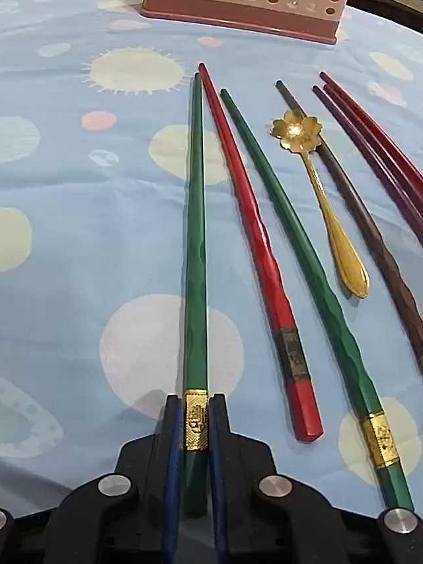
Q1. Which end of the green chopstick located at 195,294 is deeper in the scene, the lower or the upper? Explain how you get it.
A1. Ends: upper 196,73; lower 194,516
Axis, lower to upper (right, down, forward): [-0.02, -0.83, 0.56]
Result: Upper

